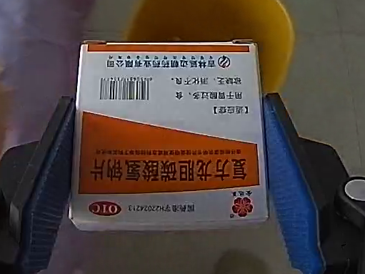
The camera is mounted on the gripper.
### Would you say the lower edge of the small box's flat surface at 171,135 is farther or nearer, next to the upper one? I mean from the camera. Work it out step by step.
Normal (right, down, forward): (0.05, -0.20, -0.98)
Result: nearer

